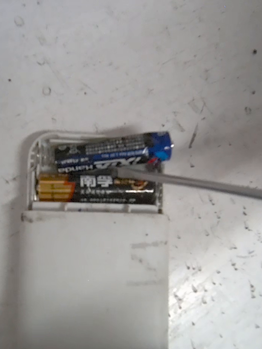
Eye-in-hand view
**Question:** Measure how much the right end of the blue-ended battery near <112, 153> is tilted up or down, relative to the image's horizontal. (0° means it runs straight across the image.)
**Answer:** up by 9 degrees

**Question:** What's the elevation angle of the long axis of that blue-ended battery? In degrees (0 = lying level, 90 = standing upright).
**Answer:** 10 degrees

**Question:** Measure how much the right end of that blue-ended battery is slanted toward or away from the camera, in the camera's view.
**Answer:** away by 6 degrees

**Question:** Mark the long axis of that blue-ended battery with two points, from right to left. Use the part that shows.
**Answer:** <173, 143> and <55, 162>

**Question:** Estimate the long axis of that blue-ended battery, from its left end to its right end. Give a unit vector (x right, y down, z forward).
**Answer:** (0.98, -0.13, 0.16)

